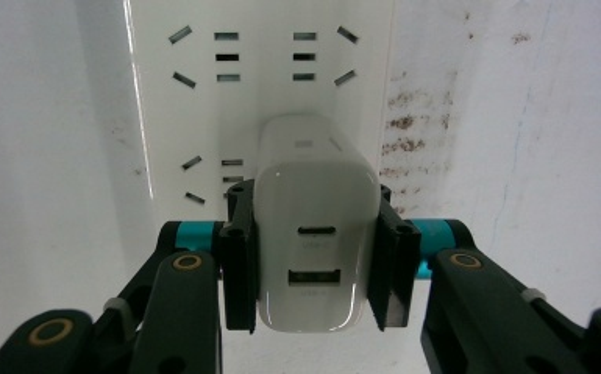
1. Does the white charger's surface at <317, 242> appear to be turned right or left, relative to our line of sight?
Right
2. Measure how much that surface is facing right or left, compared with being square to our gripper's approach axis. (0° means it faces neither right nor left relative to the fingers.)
Right by 3°
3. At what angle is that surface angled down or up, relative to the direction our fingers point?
Down by 4°
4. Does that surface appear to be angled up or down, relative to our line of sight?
Down
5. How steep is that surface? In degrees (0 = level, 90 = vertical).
3°
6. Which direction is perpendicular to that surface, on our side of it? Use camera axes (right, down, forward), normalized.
x=0.14, y=0.37, z=-0.92
